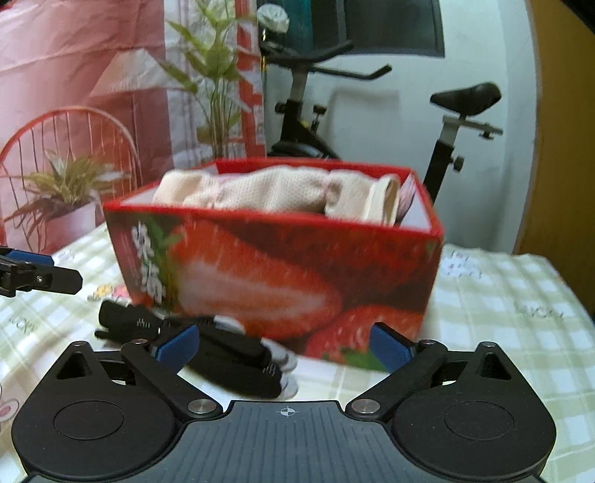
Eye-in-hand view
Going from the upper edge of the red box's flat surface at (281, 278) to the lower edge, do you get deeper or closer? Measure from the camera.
deeper
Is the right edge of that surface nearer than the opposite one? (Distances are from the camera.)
yes
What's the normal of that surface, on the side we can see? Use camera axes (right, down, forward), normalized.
[-0.31, 0.41, -0.86]
